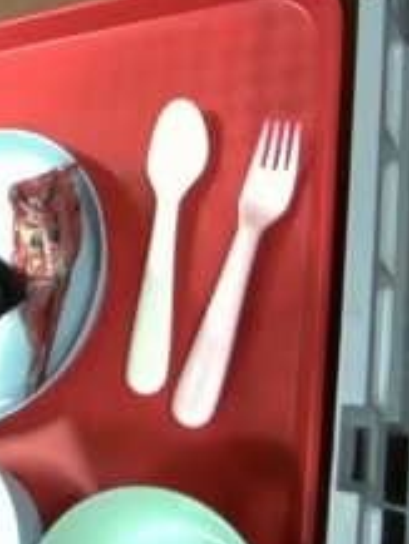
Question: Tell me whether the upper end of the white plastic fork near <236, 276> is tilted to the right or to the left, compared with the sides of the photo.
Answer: right

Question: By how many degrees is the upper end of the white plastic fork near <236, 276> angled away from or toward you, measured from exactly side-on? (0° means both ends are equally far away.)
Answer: 11° away

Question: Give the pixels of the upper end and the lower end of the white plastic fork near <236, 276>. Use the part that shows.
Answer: <290, 122> and <184, 425>

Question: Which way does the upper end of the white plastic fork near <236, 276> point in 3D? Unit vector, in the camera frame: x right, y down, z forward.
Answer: [0.32, -0.93, 0.18]

